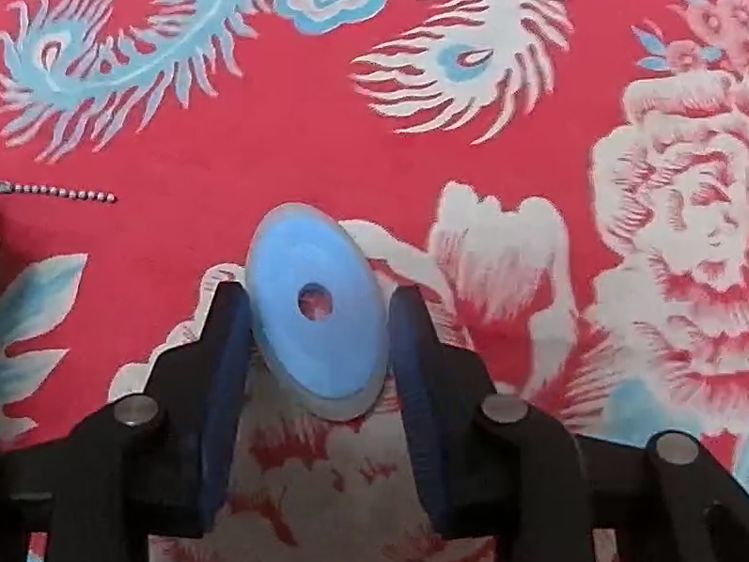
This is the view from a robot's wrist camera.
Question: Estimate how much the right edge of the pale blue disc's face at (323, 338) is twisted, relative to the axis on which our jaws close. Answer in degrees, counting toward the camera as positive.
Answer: 11

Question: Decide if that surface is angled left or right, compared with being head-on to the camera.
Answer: Left.

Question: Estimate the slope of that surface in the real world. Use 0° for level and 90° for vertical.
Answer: 10°.

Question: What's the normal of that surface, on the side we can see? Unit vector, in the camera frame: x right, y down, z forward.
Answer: x=-0.10, y=-0.22, z=-0.97

